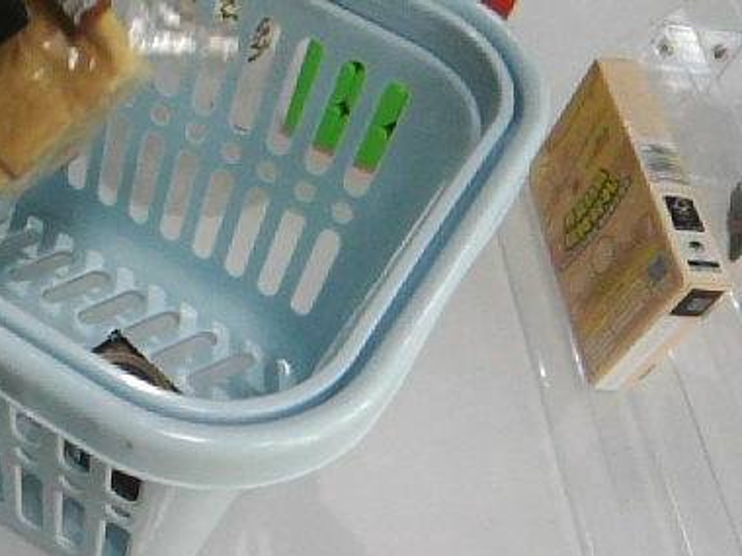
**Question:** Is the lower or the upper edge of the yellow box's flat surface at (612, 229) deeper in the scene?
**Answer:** The upper edge

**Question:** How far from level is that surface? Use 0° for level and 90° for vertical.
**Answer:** 89 degrees

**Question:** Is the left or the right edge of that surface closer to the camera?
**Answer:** The right edge

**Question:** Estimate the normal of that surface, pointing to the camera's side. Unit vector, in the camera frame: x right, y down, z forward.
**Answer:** (-0.93, -0.09, -0.35)

